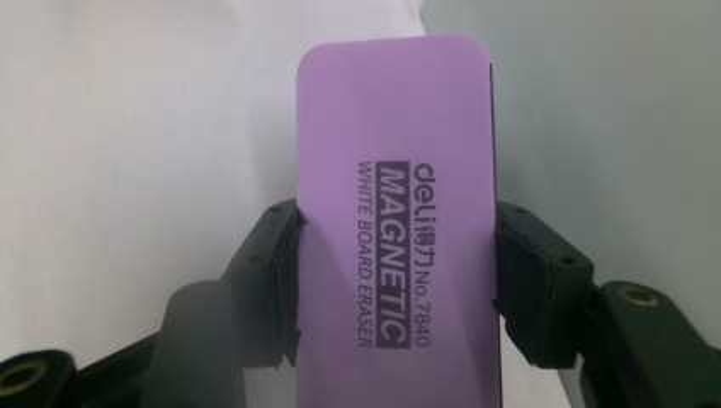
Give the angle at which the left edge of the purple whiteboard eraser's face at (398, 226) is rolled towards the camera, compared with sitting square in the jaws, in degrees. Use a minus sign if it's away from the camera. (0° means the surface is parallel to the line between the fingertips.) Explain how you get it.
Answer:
Normal (right, down, forward): x=-0.12, y=-0.09, z=-0.99
Line between the fingertips: x=1.00, y=0.01, z=0.01
Result: -7
